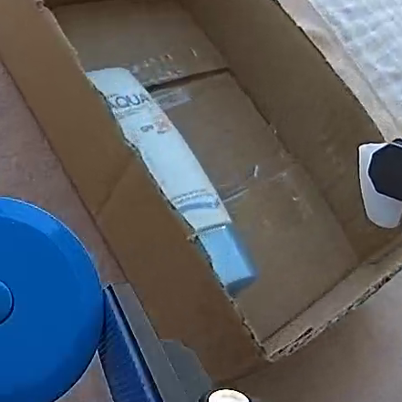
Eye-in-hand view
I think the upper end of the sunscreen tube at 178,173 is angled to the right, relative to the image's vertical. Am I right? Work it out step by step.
Ends: upper 104,61; lower 246,286
Result: nope
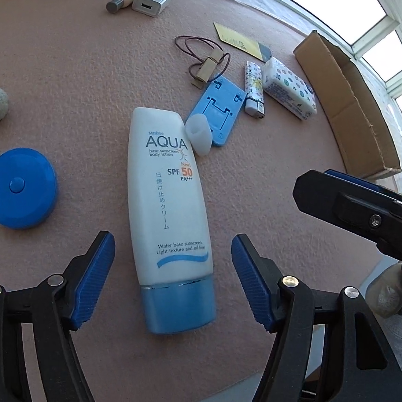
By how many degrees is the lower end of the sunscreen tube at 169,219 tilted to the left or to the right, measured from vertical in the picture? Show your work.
Ends: lower 182,332; upper 157,105
Result: 6° to the right
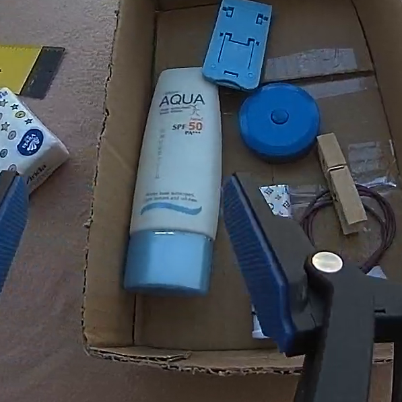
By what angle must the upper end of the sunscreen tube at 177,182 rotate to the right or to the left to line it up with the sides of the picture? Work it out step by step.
Ends: upper 189,66; lower 161,296
Result: turn it 7° to the left
